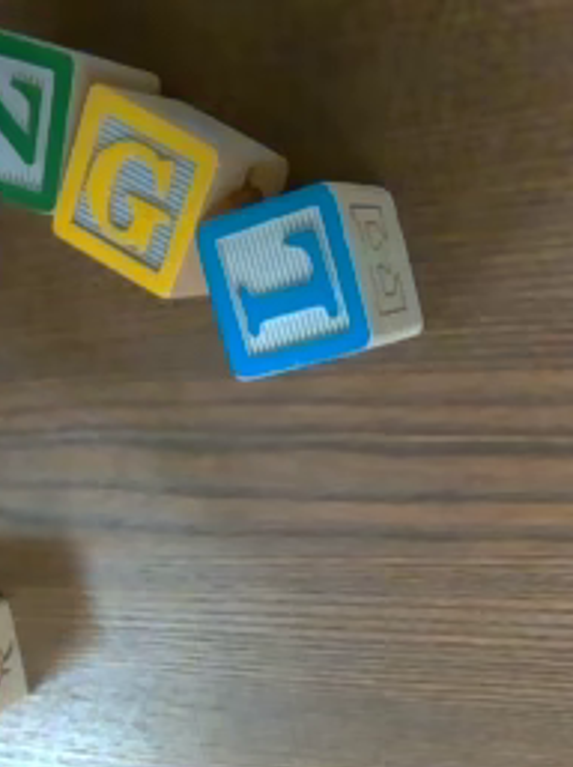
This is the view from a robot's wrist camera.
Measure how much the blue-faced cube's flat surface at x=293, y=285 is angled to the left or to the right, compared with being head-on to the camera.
24 degrees left
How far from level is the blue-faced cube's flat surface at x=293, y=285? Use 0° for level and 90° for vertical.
2 degrees
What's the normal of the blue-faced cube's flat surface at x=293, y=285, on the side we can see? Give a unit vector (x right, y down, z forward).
(-0.41, 0.15, -0.90)
